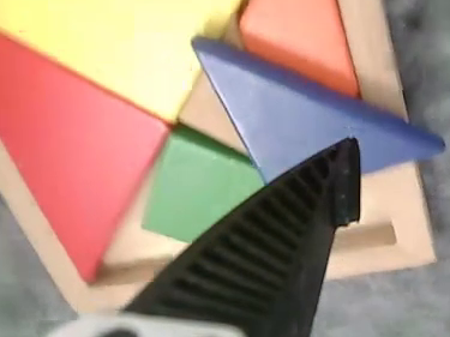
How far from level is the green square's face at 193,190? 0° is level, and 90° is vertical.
0°
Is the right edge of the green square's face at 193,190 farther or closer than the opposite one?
closer
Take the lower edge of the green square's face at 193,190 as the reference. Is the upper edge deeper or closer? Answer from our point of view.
closer
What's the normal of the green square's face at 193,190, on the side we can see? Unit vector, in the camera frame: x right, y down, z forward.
[-0.28, 0.55, -0.78]
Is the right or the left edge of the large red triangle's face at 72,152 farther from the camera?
the left edge
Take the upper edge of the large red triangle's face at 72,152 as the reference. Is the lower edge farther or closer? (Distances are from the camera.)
farther
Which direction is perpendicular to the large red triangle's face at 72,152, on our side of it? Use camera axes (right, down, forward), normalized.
[-0.29, 0.56, -0.78]
